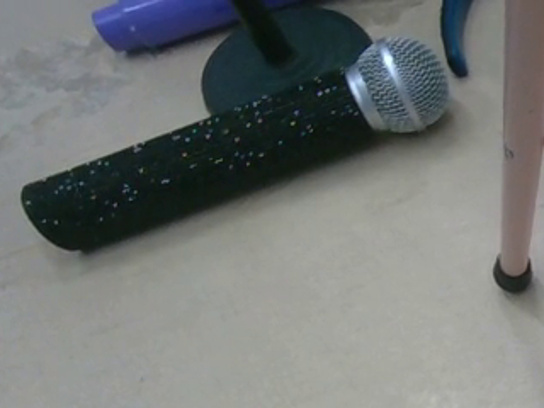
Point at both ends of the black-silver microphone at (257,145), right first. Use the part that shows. (444,71) and (38,231)
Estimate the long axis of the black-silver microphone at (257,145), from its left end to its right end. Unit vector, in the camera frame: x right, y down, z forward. (0.87, -0.42, -0.27)
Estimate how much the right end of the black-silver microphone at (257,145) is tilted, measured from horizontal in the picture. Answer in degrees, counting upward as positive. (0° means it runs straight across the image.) 21
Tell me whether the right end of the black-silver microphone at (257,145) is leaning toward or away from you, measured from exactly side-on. toward me
